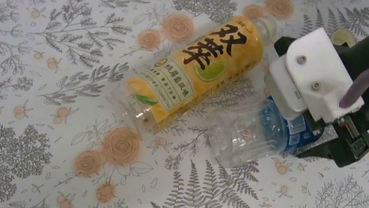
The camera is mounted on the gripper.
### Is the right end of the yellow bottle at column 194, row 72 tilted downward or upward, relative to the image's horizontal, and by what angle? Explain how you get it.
Ends: right column 271, row 21; left column 125, row 118
Result: 33 degrees up

